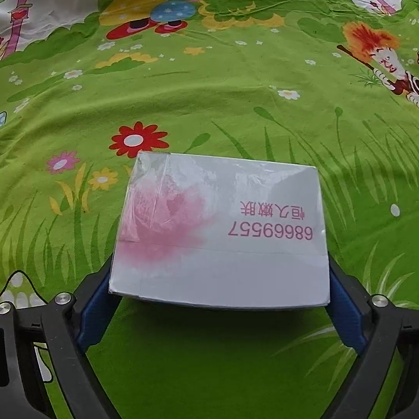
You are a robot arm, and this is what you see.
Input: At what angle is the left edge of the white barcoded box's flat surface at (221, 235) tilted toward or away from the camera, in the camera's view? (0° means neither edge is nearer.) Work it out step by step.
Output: Normal (right, down, forward): (0.02, -0.38, -0.93)
Result: 4 degrees toward the camera
